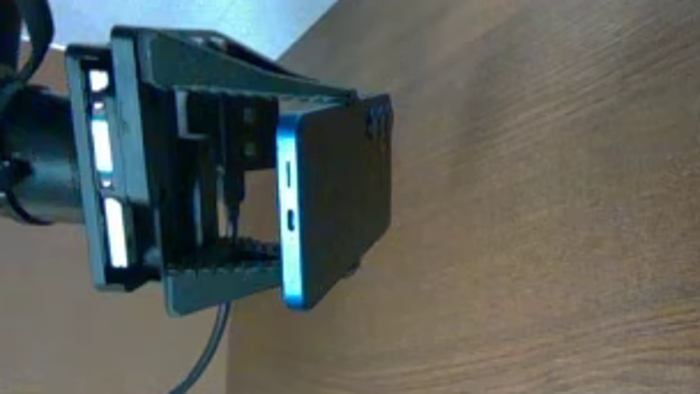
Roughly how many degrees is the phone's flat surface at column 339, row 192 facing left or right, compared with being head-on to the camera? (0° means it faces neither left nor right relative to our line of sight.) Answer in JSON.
{"direction": "right", "degrees": 68}
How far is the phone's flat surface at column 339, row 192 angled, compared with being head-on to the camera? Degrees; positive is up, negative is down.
-2
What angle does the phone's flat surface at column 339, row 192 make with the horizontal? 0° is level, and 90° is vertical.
45 degrees
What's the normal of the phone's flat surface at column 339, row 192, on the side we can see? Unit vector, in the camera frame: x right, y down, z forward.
x=0.93, y=0.01, z=-0.36
